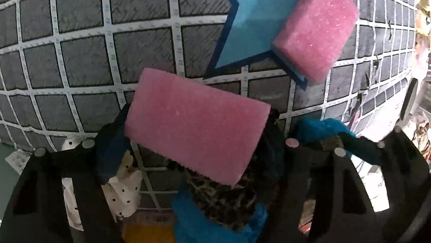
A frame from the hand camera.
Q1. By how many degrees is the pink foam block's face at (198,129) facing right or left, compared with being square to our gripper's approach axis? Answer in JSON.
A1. {"direction": "left", "degrees": 11}

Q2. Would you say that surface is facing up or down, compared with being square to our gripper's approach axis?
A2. Up.

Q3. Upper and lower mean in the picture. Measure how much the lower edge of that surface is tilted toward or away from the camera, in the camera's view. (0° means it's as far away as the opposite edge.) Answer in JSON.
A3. {"direction": "away", "degrees": 4}

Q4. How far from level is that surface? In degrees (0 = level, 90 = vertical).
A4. 34 degrees.

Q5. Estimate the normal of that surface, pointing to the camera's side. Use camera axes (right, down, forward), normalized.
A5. (-0.01, 0.03, -1.00)

